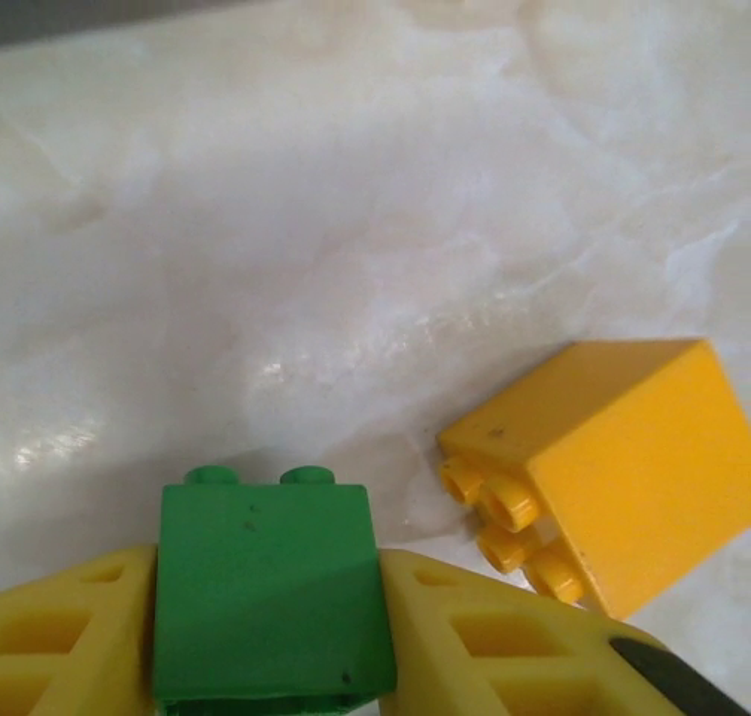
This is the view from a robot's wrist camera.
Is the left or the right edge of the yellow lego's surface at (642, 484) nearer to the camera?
The left edge
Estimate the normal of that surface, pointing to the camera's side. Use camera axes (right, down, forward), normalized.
[0.34, 0.01, -0.94]
